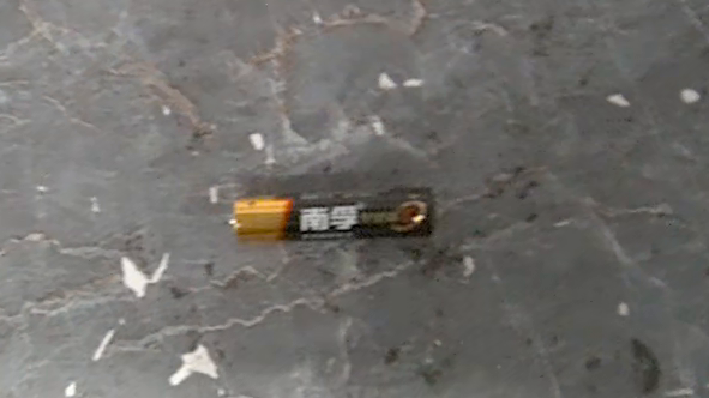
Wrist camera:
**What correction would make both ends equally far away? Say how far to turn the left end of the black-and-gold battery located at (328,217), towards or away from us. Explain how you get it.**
Ends: left (230,218); right (433,215)
Axis, right to left (right, down, forward): x=-1.00, y=0.01, z=-0.04
Result: Turn it 1 degree away from us

